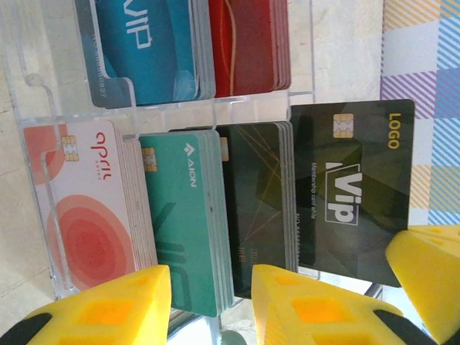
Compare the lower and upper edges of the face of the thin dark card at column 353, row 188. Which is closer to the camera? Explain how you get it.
Normal (right, down, forward): (-0.51, 0.19, -0.84)
Result: upper
